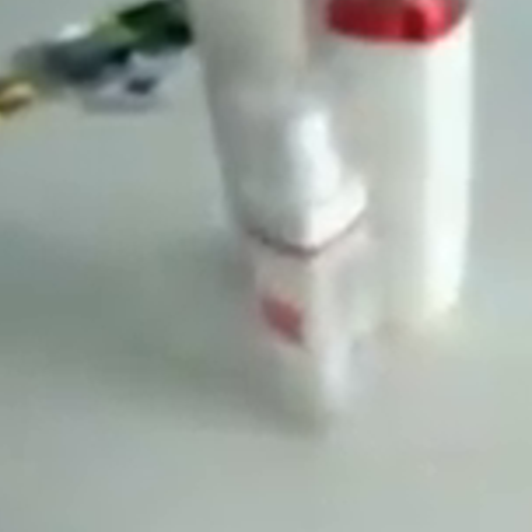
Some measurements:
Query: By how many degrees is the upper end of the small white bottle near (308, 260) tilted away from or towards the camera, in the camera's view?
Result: Towards by 37 degrees.
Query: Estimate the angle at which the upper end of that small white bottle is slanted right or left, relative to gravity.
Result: Left by 1 degree.
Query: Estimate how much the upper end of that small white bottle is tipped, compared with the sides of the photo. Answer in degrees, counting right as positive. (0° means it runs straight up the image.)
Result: -7
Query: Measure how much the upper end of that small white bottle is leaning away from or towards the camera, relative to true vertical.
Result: Away by 6 degrees.
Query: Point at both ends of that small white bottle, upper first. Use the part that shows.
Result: (285, 100) and (327, 421)
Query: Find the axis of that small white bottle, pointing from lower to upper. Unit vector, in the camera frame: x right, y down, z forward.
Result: (-0.14, -0.80, -0.58)
